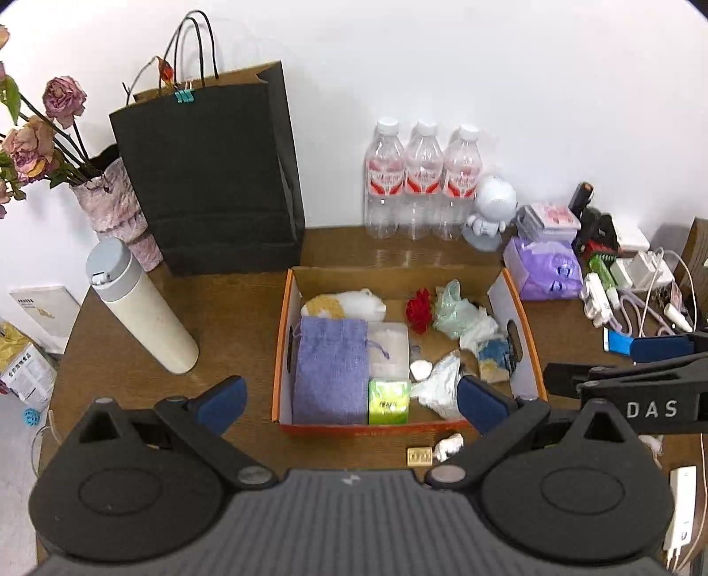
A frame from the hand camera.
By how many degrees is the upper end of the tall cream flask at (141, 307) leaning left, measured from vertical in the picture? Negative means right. 36
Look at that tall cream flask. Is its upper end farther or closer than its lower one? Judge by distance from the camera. Closer.
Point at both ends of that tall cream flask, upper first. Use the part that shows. (98, 242) and (190, 368)
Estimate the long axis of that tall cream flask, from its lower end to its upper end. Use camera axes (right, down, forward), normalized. [0.00, -0.64, -0.77]
